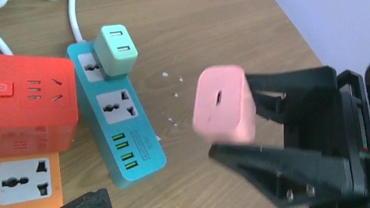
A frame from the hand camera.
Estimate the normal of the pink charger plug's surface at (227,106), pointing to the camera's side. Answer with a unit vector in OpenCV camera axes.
[-0.26, -0.45, -0.86]

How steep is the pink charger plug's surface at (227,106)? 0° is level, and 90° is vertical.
39°.

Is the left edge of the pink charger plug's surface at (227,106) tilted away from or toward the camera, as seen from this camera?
Away.

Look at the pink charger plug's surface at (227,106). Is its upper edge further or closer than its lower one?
Further.

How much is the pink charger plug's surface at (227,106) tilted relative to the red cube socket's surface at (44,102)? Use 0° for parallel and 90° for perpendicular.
38°.

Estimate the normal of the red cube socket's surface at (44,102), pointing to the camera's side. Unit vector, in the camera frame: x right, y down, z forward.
[0.40, -0.44, -0.81]

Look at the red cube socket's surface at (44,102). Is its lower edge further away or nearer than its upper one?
Nearer.

